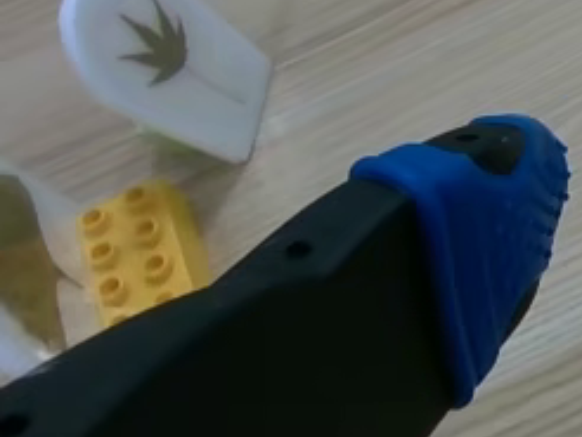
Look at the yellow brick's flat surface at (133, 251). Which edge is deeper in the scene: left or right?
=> The left edge
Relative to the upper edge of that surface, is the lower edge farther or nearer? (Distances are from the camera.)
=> Nearer
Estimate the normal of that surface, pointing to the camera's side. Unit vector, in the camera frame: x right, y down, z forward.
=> [-0.41, -0.42, -0.81]
